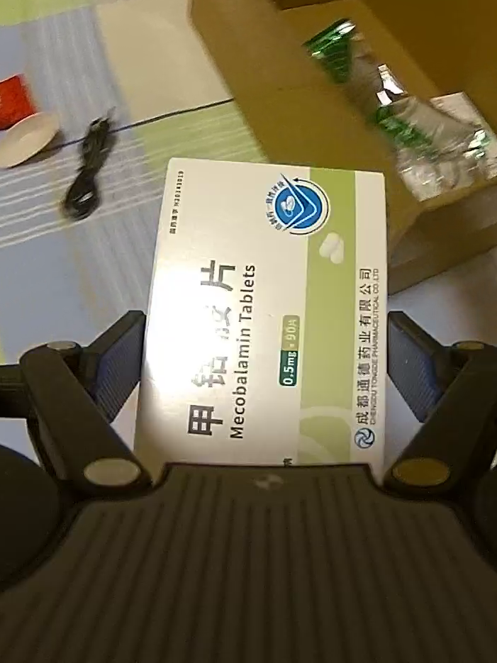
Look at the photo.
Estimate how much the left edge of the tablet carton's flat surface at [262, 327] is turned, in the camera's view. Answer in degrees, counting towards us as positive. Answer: 3
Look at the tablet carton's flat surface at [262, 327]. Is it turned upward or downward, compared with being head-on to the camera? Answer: Up
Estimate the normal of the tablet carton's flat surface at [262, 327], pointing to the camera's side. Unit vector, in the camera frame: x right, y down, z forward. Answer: [0.02, -0.17, -0.99]
